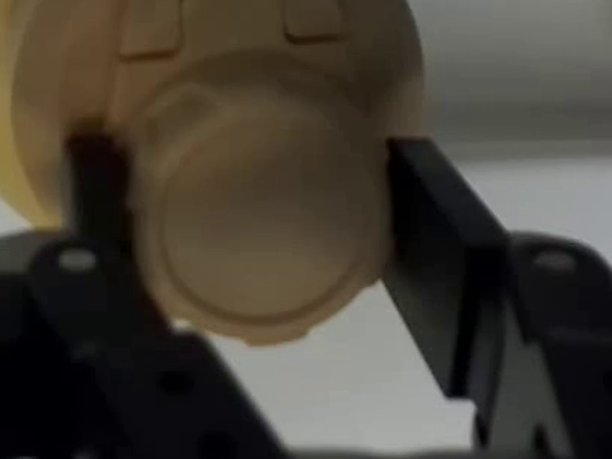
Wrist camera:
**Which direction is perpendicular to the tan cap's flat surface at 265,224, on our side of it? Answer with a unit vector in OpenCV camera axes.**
(0.26, 0.29, -0.92)

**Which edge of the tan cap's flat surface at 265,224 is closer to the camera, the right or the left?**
The left edge

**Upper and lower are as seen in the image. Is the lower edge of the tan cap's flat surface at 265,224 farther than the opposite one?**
Yes

